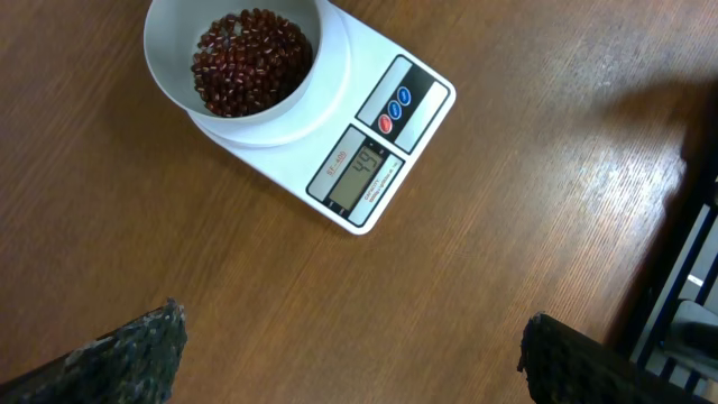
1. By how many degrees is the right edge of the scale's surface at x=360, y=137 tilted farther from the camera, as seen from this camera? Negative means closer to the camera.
6
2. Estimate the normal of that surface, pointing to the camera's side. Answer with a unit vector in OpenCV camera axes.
(0.09, -0.05, -0.99)
